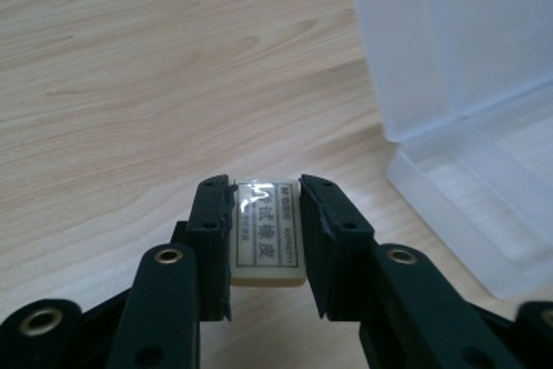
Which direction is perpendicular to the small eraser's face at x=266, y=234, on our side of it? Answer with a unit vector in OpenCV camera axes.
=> (0.08, -0.61, -0.79)
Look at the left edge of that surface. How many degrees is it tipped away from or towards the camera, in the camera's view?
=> towards by 4 deg
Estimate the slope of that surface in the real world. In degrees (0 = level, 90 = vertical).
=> 4 deg
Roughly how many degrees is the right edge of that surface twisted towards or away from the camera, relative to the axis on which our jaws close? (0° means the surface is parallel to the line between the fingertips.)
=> towards by 1 deg
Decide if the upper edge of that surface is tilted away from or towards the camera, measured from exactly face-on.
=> away
